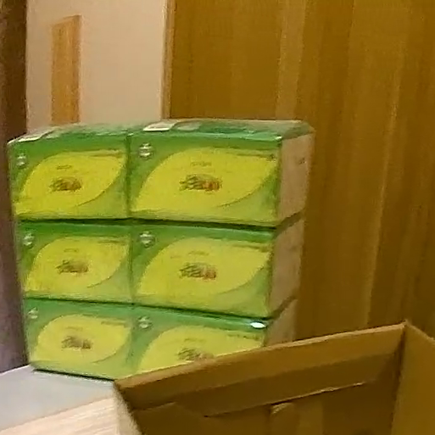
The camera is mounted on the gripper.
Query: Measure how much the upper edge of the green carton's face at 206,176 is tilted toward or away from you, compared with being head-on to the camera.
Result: 7 deg toward me
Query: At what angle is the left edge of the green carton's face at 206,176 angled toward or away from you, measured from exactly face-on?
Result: 22 deg away from me
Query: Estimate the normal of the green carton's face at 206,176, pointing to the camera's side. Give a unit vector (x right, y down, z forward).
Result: [-0.36, 0.17, -0.92]
